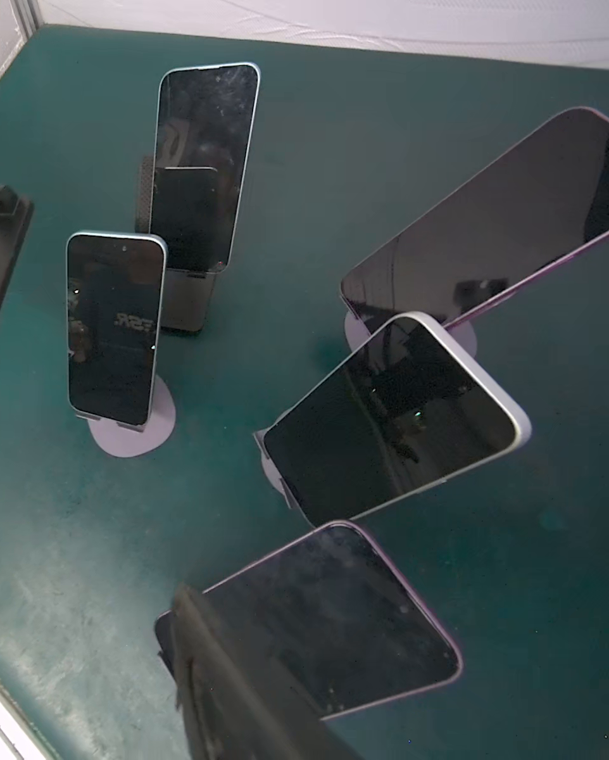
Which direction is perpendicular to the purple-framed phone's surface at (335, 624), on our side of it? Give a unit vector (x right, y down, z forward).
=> (-0.24, -0.07, -0.97)
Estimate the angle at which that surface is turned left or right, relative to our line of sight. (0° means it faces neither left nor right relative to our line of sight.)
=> left by 14 deg
